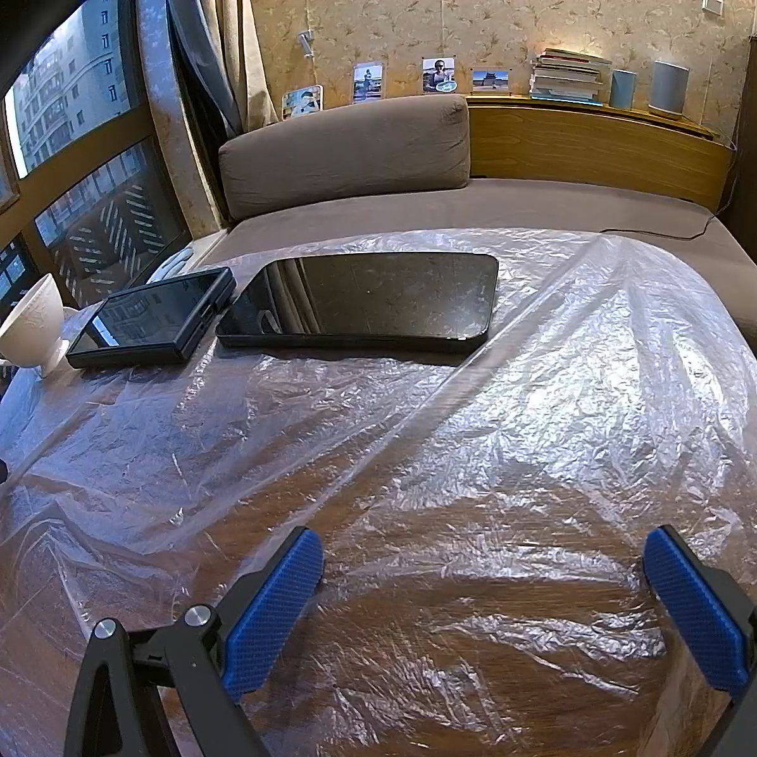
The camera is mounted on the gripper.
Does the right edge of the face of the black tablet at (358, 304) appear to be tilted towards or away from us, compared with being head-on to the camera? towards us
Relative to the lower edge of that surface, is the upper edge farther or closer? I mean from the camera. farther
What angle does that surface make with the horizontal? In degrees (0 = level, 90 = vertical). 2°
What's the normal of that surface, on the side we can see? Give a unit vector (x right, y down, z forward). x=-0.21, y=-0.65, z=-0.73
